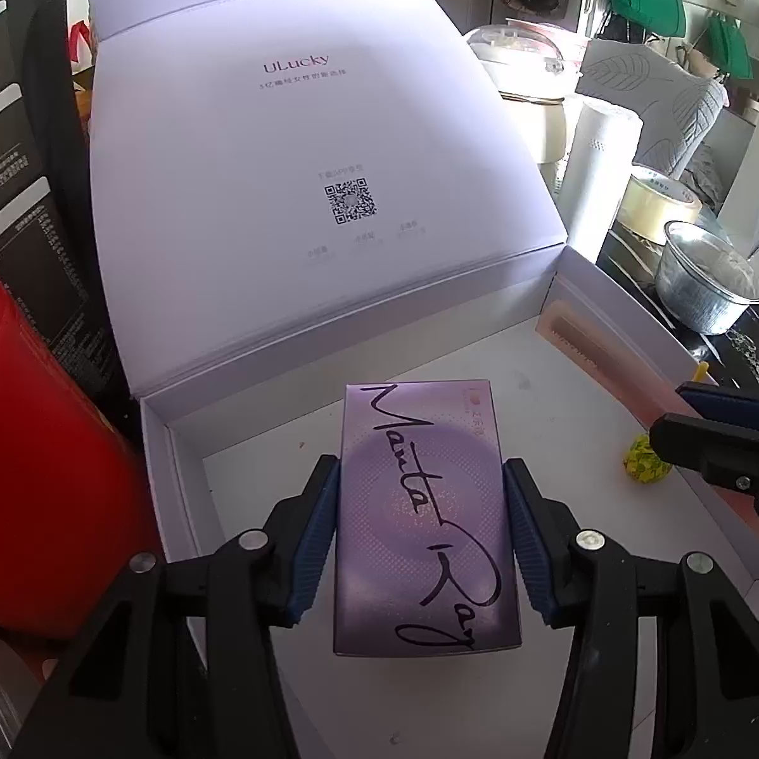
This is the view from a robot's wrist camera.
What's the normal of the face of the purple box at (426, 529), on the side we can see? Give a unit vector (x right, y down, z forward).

[-0.05, -0.59, -0.81]

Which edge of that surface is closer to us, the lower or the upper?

the lower edge

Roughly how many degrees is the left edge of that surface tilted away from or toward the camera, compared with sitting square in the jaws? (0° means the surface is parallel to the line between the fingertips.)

0 degrees

